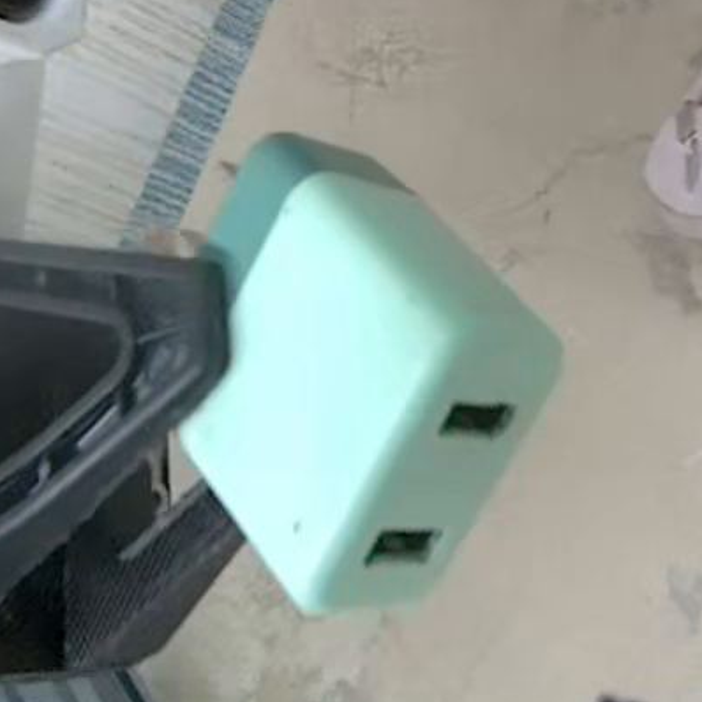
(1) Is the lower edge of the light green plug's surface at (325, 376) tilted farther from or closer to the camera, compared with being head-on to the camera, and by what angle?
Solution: 2 degrees closer
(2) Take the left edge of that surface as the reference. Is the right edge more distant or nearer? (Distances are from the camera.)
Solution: Nearer
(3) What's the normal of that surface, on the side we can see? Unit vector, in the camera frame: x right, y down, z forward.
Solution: (-0.67, -0.04, -0.74)
